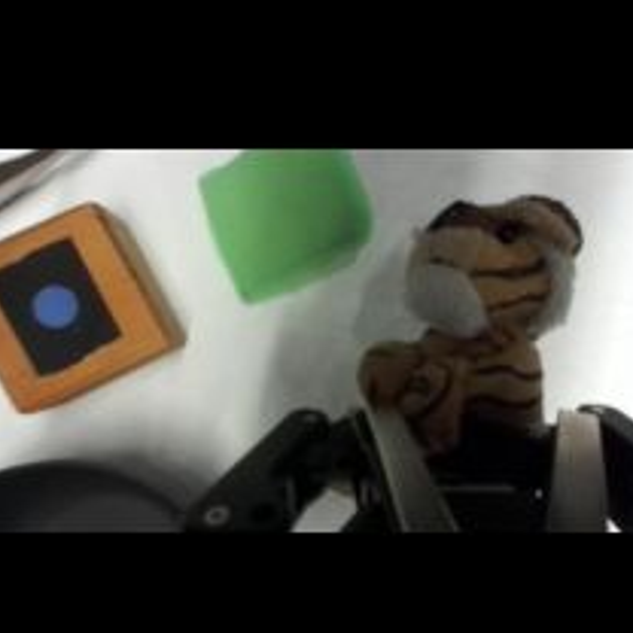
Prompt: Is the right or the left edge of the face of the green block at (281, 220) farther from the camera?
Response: left

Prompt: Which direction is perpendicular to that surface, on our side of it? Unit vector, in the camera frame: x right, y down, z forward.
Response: (-0.39, 0.16, -0.91)

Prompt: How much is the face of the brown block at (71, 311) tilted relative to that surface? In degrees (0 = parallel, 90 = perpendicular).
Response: 30°

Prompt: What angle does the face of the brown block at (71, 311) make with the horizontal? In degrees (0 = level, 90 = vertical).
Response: 0°

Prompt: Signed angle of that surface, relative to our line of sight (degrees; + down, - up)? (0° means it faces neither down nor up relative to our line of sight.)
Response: -4

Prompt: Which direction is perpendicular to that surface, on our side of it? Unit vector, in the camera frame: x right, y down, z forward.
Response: (0.07, -0.06, -1.00)

